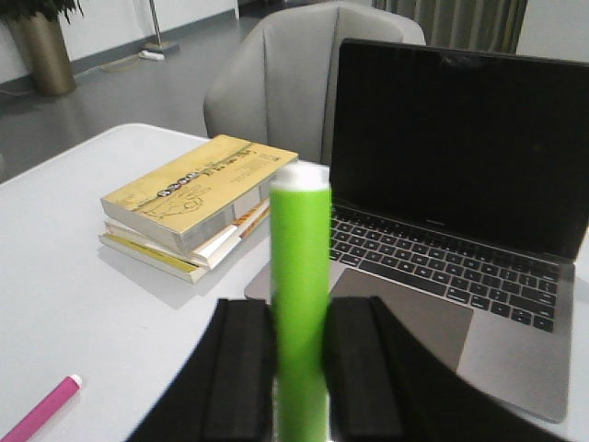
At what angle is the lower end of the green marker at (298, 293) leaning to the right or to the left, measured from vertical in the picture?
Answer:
1 degree to the right
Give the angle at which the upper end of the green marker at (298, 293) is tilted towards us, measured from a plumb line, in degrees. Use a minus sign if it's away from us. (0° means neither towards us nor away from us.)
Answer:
-21
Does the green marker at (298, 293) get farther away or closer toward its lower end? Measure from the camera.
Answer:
farther away
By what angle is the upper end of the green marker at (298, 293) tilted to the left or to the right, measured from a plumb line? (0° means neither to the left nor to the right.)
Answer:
3 degrees to the right
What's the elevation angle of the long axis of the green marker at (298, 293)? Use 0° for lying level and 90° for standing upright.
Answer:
68 degrees
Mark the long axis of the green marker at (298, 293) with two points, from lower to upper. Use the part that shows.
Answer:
(301, 441) and (295, 162)
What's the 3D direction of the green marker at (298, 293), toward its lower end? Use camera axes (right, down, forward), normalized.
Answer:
x=0.02, y=0.97, z=0.25
